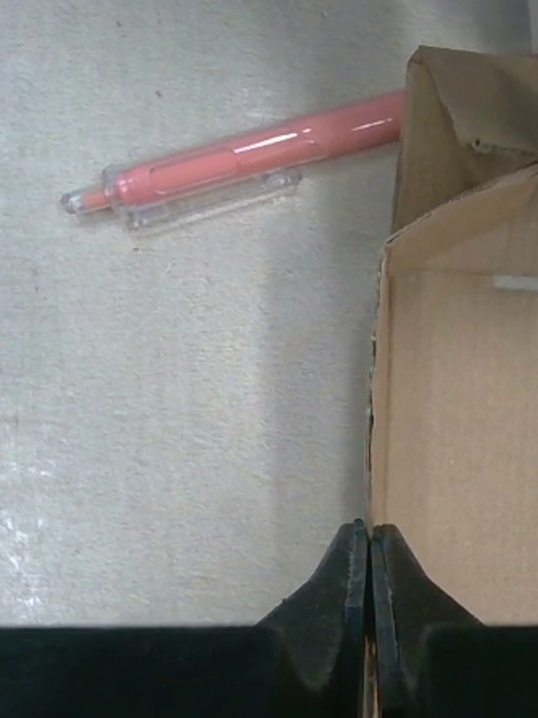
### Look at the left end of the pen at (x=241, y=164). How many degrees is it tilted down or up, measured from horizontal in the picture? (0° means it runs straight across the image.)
Down by 18°

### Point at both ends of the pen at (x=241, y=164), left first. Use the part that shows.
(x=68, y=220) and (x=408, y=111)

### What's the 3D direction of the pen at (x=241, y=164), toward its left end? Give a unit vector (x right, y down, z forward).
[-0.94, 0.34, 0.02]

